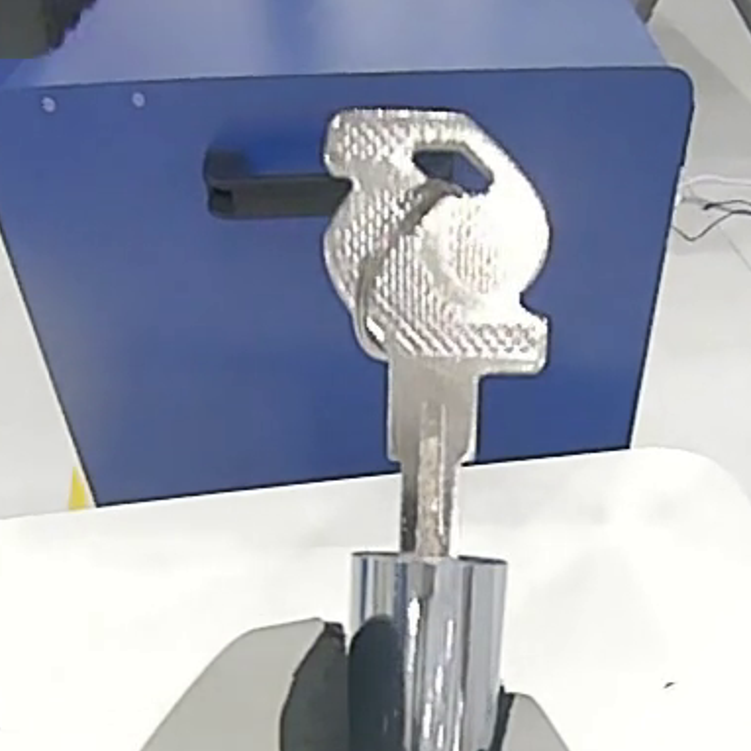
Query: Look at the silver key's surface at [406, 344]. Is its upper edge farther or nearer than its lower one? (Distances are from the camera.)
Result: farther
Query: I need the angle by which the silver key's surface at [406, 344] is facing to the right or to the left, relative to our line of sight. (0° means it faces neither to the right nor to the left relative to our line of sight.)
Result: right by 3 degrees
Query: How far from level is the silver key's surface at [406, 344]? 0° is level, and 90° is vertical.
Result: 50 degrees
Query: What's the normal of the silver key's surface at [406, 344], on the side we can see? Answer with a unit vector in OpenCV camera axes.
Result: x=0.03, y=-0.16, z=-0.99
